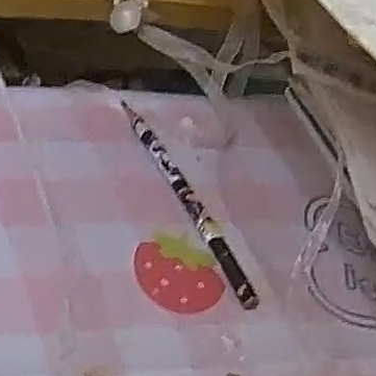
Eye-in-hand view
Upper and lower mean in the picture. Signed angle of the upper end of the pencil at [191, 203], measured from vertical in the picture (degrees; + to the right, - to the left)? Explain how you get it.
Ends: upper [121, 101]; lower [253, 308]
Result: -33
